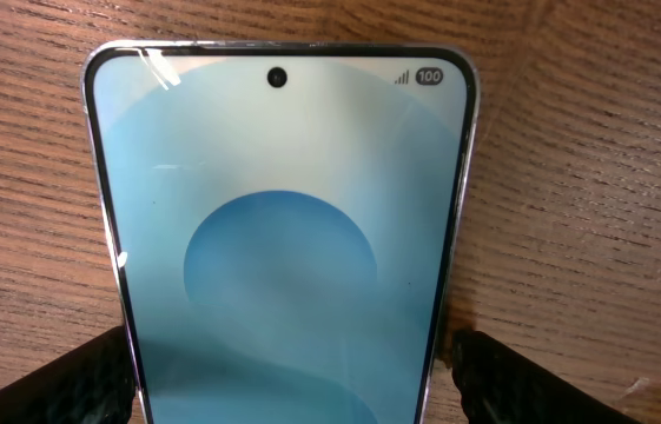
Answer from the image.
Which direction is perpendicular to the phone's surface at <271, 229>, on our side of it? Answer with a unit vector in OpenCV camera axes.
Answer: x=0.10, y=0.34, z=-0.93
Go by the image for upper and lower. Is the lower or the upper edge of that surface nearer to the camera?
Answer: upper
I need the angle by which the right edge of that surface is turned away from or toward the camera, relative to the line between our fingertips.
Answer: 2° away
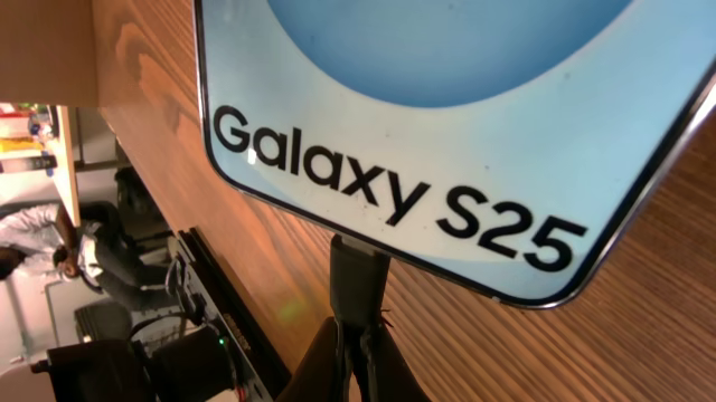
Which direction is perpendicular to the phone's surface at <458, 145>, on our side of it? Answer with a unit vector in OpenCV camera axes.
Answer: x=-0.44, y=0.31, z=-0.85
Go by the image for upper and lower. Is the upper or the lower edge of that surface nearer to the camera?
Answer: upper
